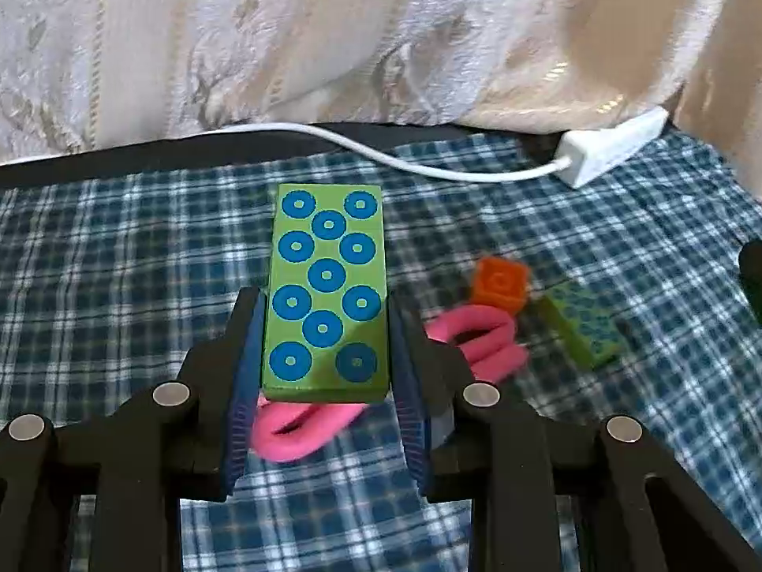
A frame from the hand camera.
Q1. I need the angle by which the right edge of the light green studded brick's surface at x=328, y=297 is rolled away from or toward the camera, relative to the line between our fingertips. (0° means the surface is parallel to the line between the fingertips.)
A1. 0 deg

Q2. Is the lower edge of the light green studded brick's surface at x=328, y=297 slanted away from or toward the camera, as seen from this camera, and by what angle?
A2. Toward by 24 deg

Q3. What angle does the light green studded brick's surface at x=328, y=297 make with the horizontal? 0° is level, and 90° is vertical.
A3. 14 deg

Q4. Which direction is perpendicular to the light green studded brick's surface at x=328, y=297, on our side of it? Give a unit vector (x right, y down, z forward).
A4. (0.12, -0.43, -0.90)

